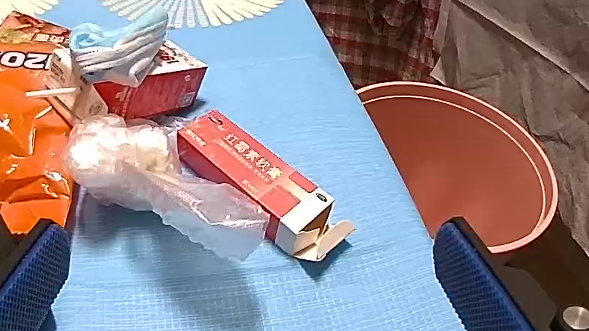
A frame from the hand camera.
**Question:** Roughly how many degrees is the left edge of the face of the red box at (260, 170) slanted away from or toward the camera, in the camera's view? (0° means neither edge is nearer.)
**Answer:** Toward the camera by 5 degrees.

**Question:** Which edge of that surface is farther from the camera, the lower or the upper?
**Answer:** The upper edge.

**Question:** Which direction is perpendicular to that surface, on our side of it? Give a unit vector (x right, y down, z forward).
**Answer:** (0.12, -0.65, -0.75)

